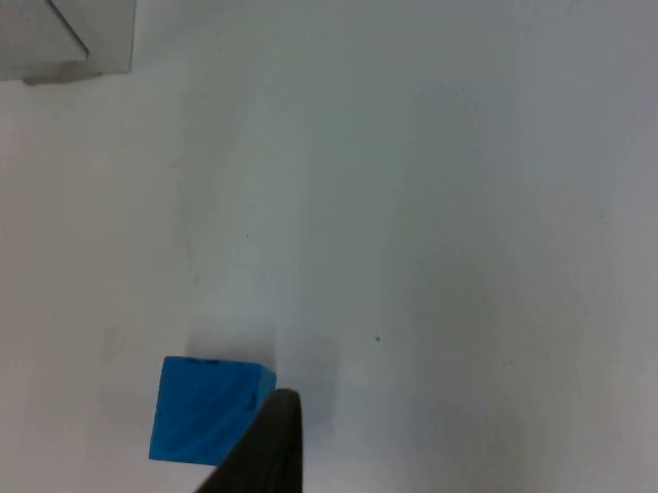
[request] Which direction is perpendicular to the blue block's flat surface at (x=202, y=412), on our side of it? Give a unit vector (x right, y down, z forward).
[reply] [-0.07, -0.29, -0.95]
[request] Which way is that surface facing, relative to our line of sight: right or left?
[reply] left
